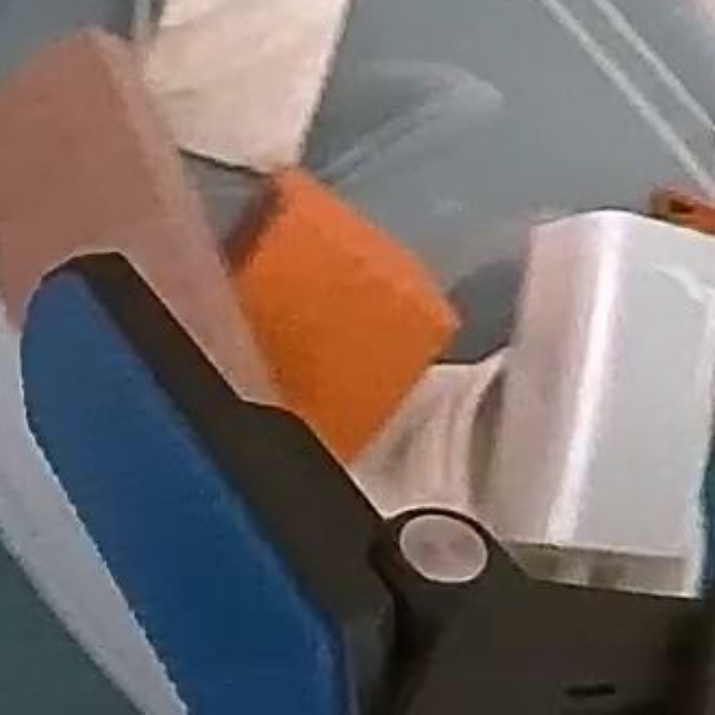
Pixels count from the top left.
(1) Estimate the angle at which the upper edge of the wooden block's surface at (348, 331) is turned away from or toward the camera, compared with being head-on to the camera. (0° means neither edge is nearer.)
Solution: 12 degrees toward the camera.
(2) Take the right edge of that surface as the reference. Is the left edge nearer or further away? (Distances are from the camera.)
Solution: Nearer.
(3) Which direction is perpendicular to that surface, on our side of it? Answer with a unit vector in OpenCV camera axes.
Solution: x=0.17, y=0.23, z=-0.96
